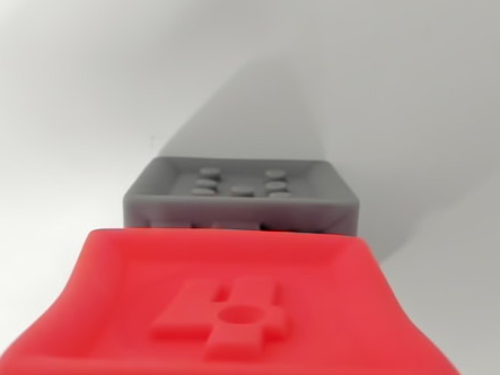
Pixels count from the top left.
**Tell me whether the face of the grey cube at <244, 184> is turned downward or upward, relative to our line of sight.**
Upward.

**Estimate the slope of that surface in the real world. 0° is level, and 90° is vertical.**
90 degrees.

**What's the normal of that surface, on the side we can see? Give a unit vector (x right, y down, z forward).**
(0.03, -0.98, -0.20)

